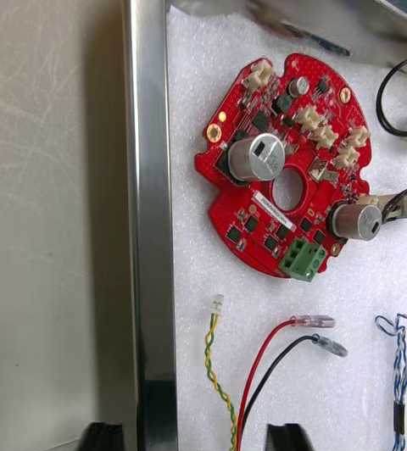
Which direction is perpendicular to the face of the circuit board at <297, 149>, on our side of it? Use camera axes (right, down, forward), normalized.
[0.43, 0.10, -0.90]
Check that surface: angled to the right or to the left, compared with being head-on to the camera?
Right
